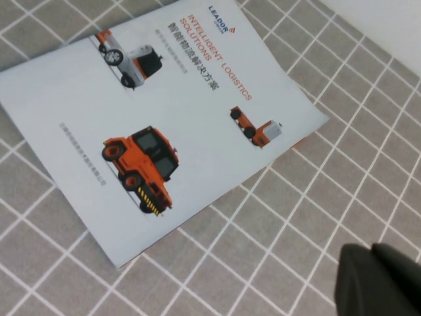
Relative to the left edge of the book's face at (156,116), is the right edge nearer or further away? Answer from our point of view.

further away

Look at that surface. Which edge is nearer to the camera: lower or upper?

the lower edge

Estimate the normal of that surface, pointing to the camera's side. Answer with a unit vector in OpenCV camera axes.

x=0.29, y=-0.36, z=-0.89

